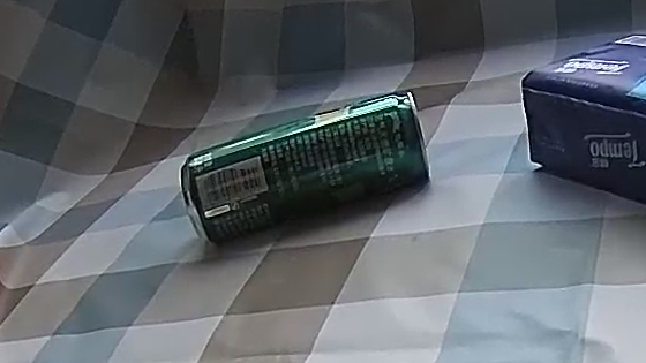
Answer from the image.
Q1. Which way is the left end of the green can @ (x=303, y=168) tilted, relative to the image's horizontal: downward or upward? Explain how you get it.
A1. Ends: left (x=187, y=210); right (x=421, y=132)
Result: down

